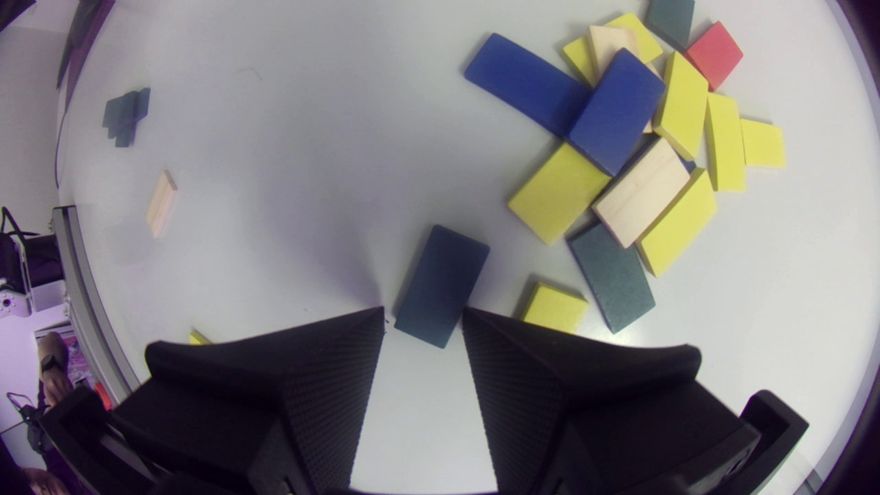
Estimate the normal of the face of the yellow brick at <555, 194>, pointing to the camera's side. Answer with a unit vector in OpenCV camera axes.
x=-0.17, y=0.18, z=-0.97

